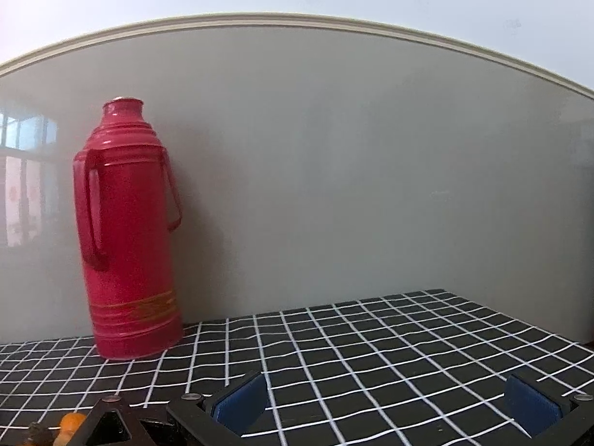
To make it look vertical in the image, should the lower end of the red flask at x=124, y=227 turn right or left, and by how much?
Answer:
Turn it 3° left.
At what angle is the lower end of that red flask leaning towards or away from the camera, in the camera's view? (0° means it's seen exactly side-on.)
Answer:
2° away.
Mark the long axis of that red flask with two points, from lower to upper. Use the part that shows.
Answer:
x=142, y=356 and x=127, y=97
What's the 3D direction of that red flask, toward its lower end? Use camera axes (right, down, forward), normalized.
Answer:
x=0.03, y=1.00, z=0.06
